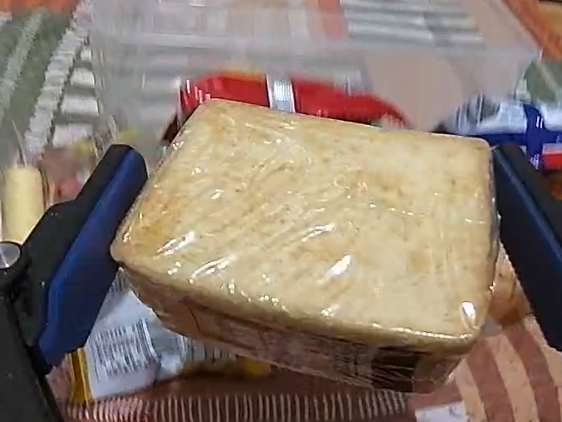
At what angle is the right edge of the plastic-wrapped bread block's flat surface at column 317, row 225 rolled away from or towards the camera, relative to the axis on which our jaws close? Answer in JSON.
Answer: {"direction": "towards", "degrees": 1}
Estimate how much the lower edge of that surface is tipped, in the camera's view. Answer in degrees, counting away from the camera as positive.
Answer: -38
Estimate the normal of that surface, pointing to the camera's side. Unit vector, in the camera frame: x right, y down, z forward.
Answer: x=-0.05, y=-0.63, z=-0.77
